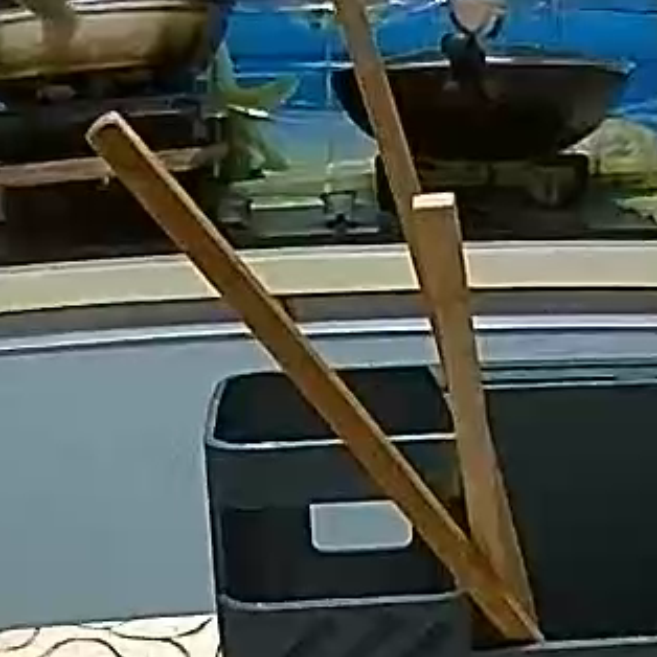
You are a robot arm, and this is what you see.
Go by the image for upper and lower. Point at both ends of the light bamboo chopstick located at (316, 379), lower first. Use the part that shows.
(530, 644) and (98, 120)
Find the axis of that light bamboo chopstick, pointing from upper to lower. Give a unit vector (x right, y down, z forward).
x=0.57, y=0.72, z=0.41
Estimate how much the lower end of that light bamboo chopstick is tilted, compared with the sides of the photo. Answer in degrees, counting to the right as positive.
40
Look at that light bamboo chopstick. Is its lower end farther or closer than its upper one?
Farther
